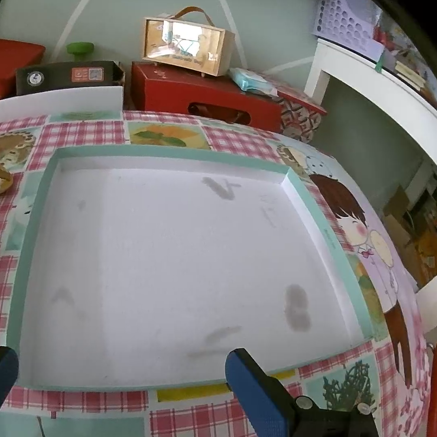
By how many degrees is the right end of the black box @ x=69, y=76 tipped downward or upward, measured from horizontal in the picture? upward by 6°
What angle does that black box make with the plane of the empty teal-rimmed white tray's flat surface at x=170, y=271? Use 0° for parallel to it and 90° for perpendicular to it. 1°
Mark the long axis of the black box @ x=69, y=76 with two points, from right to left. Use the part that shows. x=124, y=73 and x=14, y=84
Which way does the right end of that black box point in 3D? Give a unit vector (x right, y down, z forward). [0.86, -0.05, 0.51]
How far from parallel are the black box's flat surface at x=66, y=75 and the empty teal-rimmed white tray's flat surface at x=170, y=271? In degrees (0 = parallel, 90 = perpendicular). 70°
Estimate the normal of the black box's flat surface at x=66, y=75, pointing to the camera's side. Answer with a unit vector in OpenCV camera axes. [0.48, 0.45, -0.76]
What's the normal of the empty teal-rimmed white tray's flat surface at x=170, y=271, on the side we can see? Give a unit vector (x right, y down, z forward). [0.32, -0.69, -0.65]
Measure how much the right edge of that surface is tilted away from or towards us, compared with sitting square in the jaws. 0°
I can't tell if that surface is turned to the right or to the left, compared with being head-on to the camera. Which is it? to the right
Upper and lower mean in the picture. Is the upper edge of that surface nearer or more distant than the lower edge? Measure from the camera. more distant
